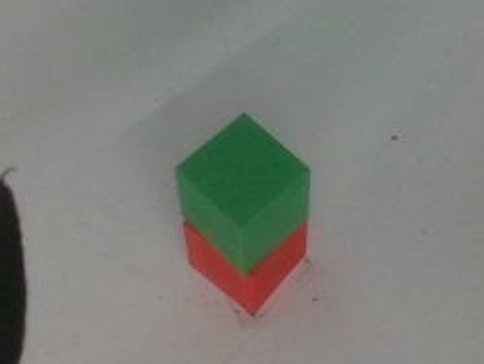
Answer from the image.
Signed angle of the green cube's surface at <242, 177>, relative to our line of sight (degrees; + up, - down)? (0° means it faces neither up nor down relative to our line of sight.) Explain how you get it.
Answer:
Normal (right, down, forward): x=-0.03, y=-0.45, z=-0.89
Result: 27
